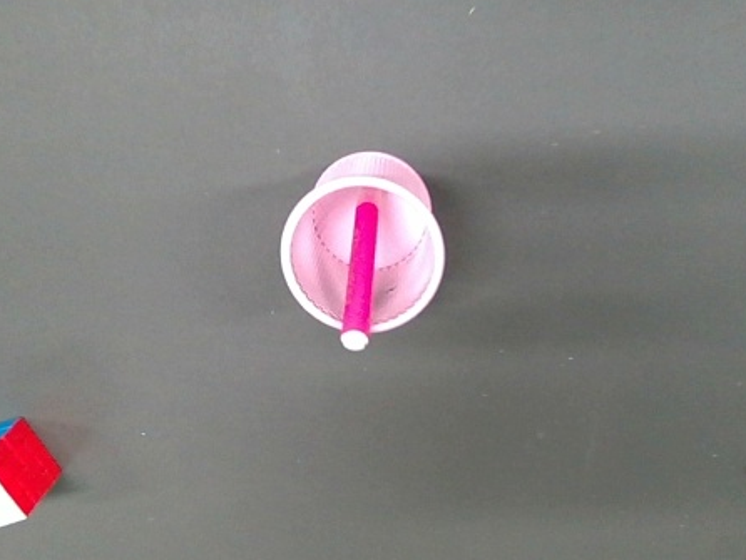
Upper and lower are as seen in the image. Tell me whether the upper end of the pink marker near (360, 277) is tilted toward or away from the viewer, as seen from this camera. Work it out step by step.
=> Ends: upper (368, 202); lower (353, 350)
Axis, lower to upper (right, down, forward): x=0.08, y=-0.82, z=0.57
Result: away
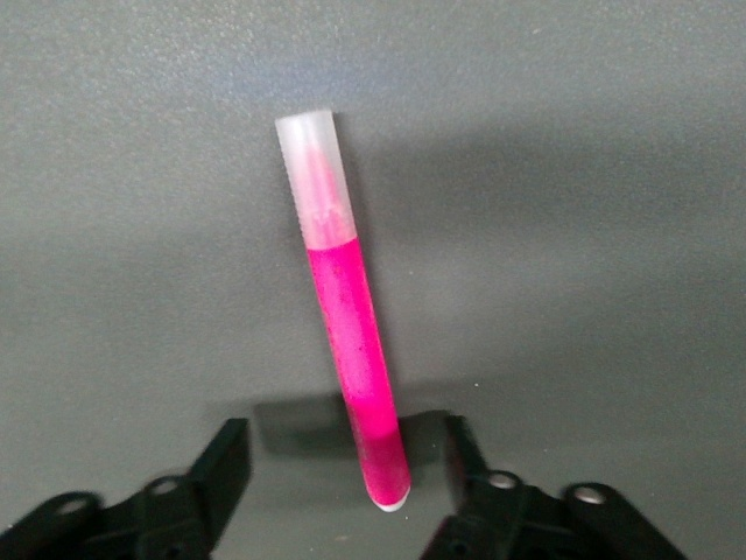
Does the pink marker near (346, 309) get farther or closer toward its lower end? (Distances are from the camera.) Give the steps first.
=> Ends: lower (392, 511); upper (302, 114)
Axis, upper to lower (right, down, forward): x=0.19, y=0.94, z=0.27
Result: farther
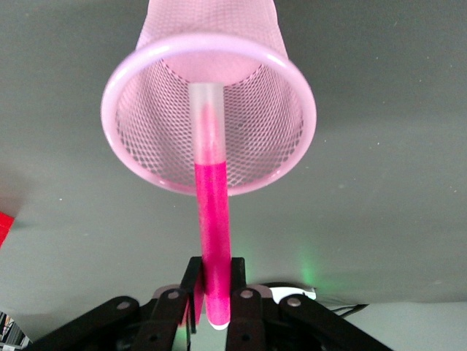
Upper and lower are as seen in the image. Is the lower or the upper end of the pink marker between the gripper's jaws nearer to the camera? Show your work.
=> Ends: upper (205, 83); lower (220, 328)
Axis, lower to upper (right, down, forward): x=-0.04, y=-0.96, z=-0.26
Result: upper
